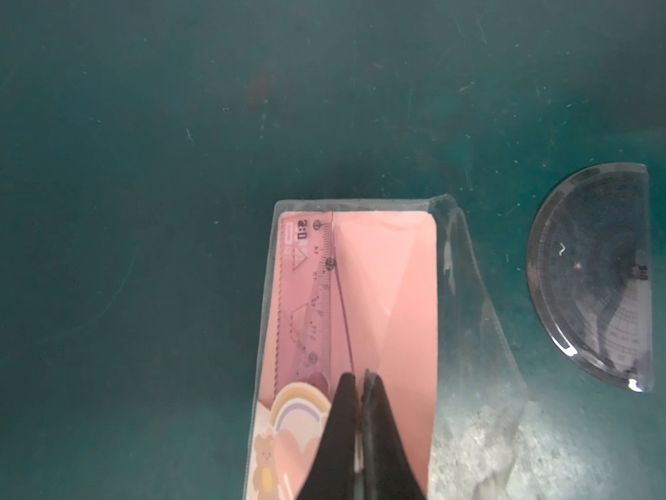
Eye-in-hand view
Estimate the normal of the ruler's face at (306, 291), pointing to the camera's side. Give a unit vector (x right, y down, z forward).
[-0.27, -0.14, -0.95]
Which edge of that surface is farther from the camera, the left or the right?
Left.
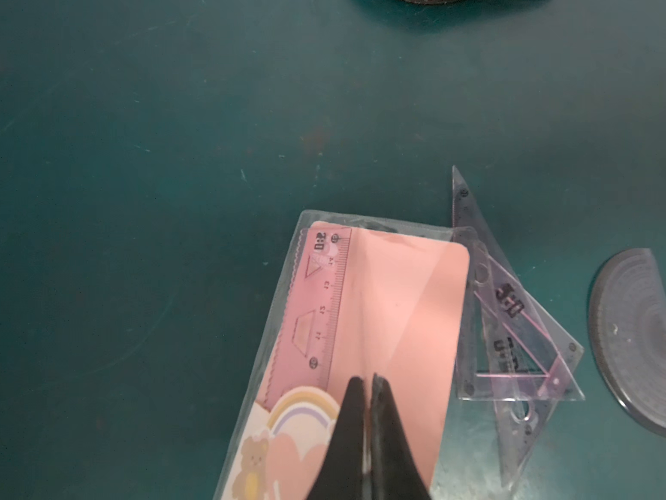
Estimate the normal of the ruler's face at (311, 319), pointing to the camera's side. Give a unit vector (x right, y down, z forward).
[-0.47, -0.39, -0.79]
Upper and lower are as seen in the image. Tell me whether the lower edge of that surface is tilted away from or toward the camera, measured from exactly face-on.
Toward.
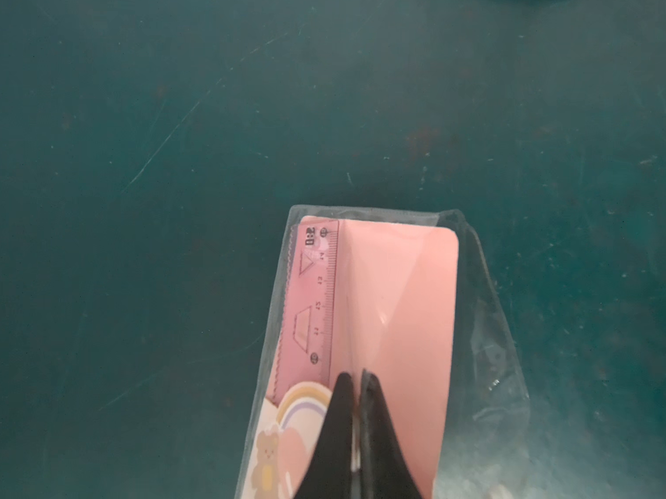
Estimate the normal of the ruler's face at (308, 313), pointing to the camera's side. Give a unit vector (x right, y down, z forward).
[-0.35, -0.27, -0.90]
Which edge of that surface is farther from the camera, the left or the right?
Left.
